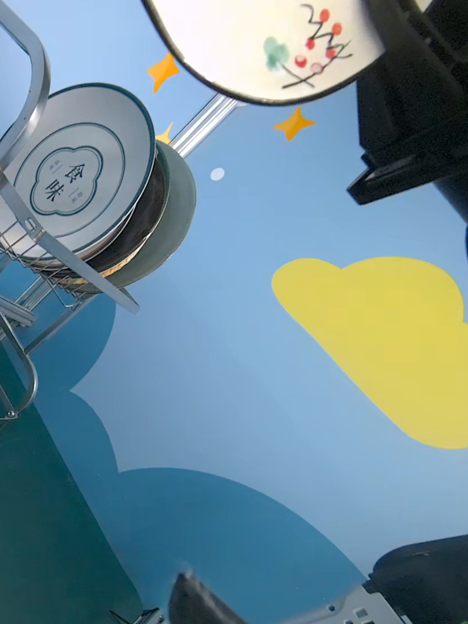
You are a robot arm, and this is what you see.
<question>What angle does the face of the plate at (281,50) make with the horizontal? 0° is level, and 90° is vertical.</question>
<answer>73 degrees</answer>
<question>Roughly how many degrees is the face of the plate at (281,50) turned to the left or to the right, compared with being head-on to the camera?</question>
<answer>Right by 39 degrees</answer>
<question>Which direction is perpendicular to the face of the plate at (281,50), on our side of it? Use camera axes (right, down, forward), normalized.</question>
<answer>x=0.59, y=0.20, z=-0.78</answer>
